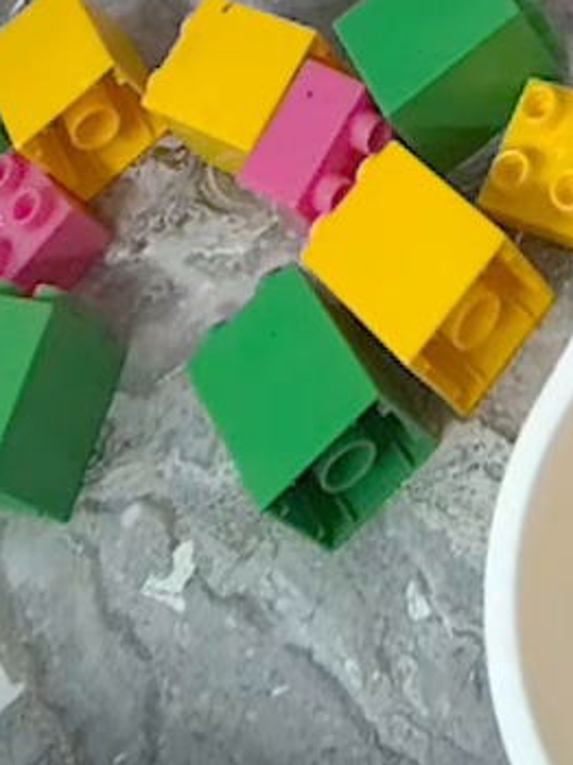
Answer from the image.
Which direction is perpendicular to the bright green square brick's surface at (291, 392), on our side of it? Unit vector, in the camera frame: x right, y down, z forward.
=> x=-0.47, y=-0.32, z=-0.82
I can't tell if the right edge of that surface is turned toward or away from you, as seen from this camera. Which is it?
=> Toward
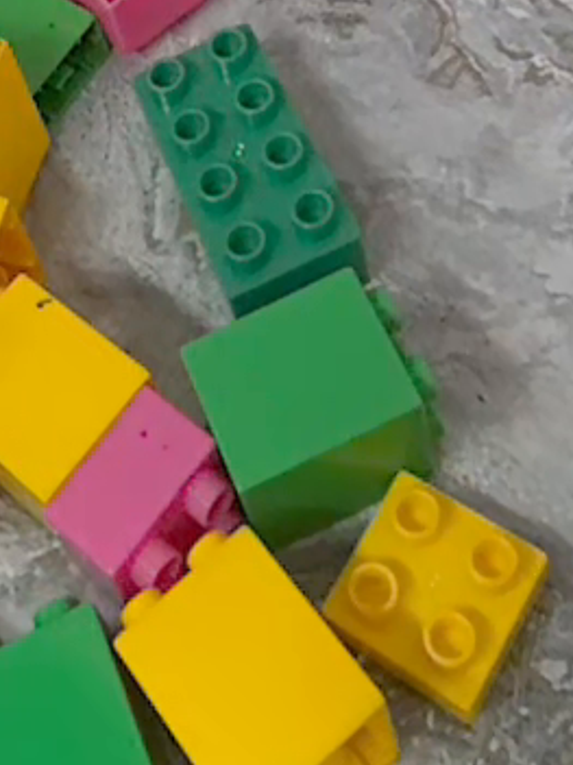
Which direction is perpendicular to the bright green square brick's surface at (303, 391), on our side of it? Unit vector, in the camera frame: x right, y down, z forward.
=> x=-0.15, y=-0.42, z=-0.90
